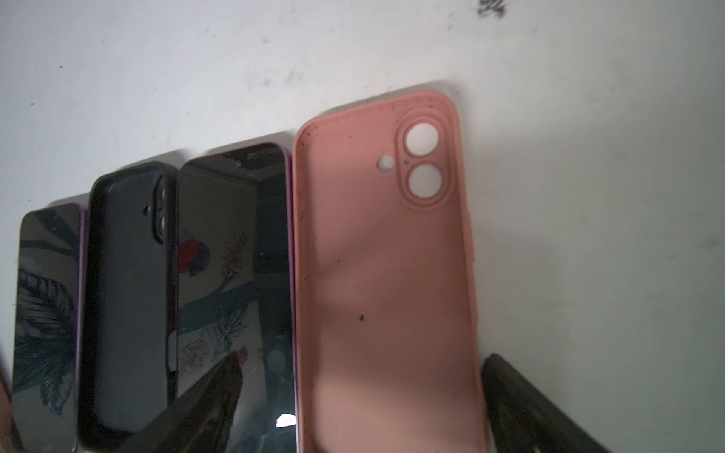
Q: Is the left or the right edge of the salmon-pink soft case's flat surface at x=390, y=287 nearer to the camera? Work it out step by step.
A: Normal (right, down, forward): x=-0.27, y=-0.08, z=-0.96
Result: right
